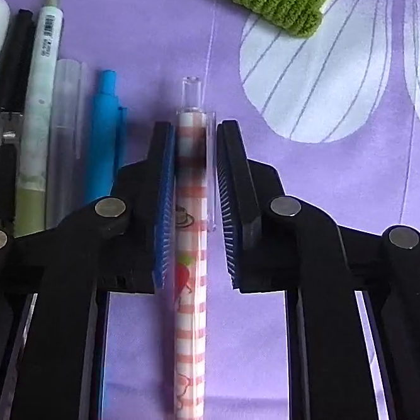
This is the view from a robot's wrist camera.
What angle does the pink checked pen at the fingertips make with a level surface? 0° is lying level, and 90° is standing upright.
6 degrees.
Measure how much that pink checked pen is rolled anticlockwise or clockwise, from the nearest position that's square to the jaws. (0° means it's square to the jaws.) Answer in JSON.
{"direction": "none", "degrees": 0}
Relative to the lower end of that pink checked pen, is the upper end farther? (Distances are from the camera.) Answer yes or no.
No.
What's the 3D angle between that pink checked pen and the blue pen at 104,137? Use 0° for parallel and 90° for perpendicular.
8 degrees.
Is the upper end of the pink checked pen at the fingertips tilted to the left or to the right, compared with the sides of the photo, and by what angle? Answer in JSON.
{"direction": "none", "degrees": 0}
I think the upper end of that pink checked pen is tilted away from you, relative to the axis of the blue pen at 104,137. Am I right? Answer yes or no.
No.
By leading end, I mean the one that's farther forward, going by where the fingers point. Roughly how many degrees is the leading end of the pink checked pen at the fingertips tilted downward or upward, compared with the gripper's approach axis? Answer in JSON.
{"direction": "up", "degrees": 56}
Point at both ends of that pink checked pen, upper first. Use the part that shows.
191,79 and 189,419
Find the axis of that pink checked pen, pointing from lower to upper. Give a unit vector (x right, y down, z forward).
[0.00, -0.99, -0.12]
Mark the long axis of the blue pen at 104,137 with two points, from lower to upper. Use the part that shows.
100,205 and 109,69
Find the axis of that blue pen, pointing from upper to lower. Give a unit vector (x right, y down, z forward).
[0.01, 1.00, -0.03]
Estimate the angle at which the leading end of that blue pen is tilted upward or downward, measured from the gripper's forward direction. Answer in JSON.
{"direction": "up", "degrees": 47}
